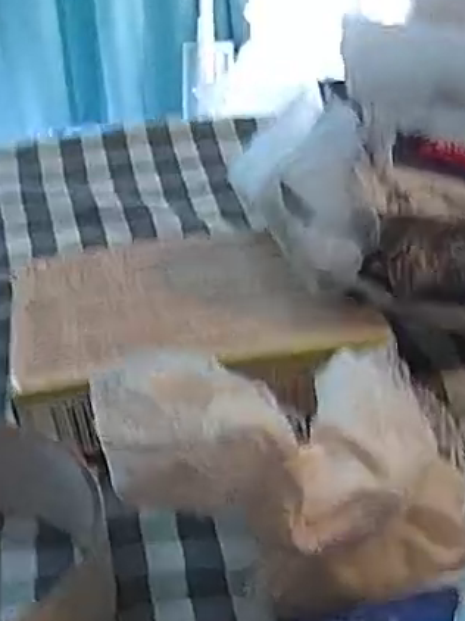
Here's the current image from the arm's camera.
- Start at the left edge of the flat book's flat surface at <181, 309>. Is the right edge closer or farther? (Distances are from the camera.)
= Closer
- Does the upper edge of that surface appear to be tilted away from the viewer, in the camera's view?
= Yes
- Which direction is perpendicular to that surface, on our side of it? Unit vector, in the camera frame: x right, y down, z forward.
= (-0.08, -0.83, -0.55)
